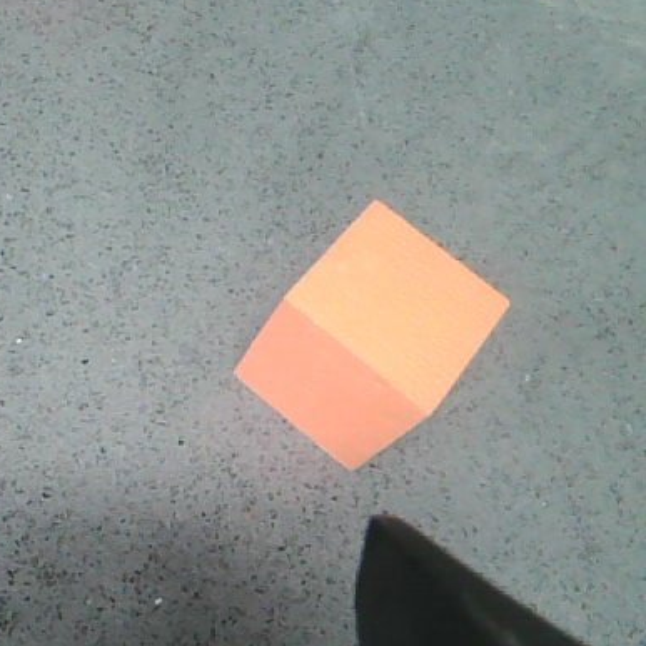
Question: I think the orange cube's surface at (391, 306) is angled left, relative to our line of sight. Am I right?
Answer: No

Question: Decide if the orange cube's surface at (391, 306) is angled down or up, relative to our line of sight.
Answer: Up

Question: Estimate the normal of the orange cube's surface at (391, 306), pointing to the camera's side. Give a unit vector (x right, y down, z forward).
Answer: [0.37, -0.46, -0.81]

